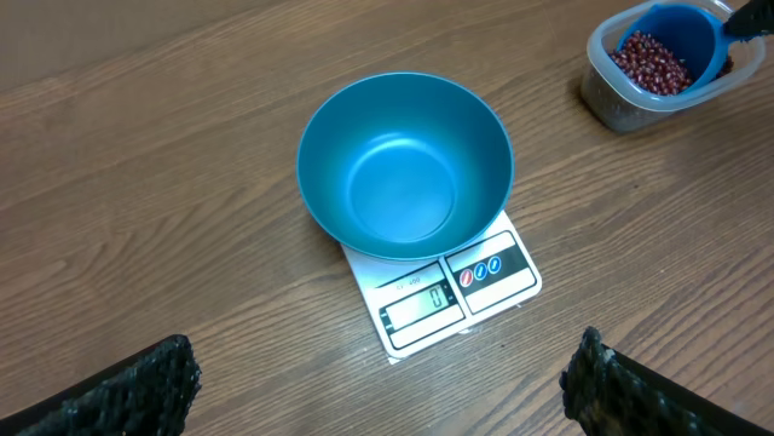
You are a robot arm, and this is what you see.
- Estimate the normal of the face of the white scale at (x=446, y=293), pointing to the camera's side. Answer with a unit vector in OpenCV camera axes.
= (0.02, -0.31, -0.95)
